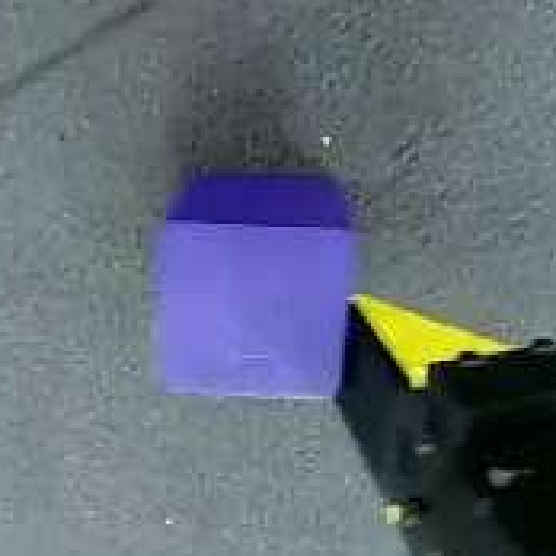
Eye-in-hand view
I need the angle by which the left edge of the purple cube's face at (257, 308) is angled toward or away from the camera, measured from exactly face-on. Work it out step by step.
Normal (right, down, forward): [0.00, 0.37, -0.93]
Result: 2 degrees away
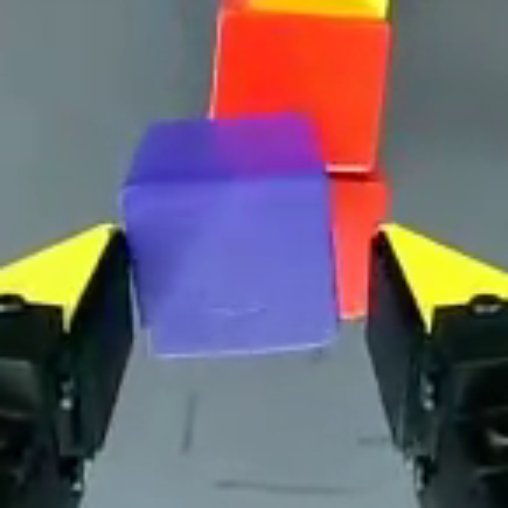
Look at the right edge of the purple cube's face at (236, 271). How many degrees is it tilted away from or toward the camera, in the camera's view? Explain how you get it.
Normal (right, down, forward): [-0.06, 0.44, -0.90]
Result: 5 degrees toward
